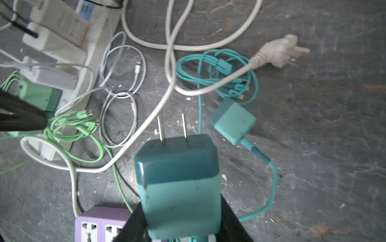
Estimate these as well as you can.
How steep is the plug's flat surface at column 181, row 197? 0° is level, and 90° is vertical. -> 22 degrees
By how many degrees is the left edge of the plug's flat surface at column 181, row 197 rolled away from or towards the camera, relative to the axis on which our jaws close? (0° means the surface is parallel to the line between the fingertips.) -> 1 degree away from the camera
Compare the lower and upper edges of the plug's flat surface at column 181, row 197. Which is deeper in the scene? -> the lower edge
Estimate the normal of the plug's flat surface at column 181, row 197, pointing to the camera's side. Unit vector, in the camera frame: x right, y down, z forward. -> [0.05, 0.20, -0.98]
